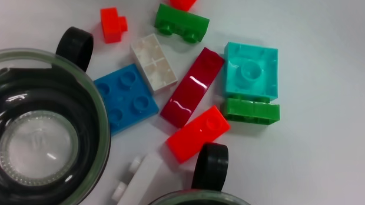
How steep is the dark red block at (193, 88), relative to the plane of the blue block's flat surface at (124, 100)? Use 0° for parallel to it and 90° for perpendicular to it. 4 deg
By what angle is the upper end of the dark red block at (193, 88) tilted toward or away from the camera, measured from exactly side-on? 18 deg away
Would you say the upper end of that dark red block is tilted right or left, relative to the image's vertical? Right
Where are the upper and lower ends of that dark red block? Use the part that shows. (215, 52) and (171, 123)
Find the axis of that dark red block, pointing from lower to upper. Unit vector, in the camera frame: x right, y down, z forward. [0.50, -0.82, 0.26]
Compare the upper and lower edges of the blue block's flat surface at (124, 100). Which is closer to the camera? Lower
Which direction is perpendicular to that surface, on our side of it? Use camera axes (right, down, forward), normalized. [0.22, -0.25, -0.94]
